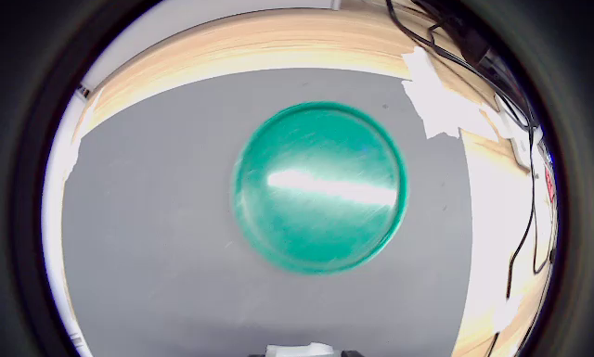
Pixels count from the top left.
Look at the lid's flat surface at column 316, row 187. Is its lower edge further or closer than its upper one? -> closer
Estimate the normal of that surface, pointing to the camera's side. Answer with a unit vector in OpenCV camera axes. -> (-0.05, -0.22, -0.97)
